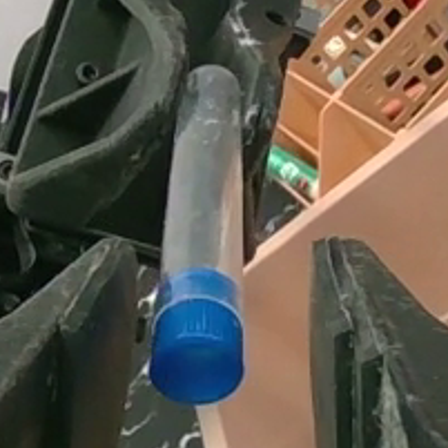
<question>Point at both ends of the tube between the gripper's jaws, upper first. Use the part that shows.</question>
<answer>[212, 65] and [196, 406]</answer>
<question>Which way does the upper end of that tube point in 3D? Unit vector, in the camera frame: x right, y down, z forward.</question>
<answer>[0.01, -0.59, 0.81]</answer>
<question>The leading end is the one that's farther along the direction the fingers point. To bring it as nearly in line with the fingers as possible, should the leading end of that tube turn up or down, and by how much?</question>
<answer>turn it up by 19°</answer>
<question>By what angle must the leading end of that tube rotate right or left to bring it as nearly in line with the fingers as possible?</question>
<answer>turn it right by 1°</answer>
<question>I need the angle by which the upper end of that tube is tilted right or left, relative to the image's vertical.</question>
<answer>right by 3°</answer>
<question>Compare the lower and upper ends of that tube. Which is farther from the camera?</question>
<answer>upper</answer>
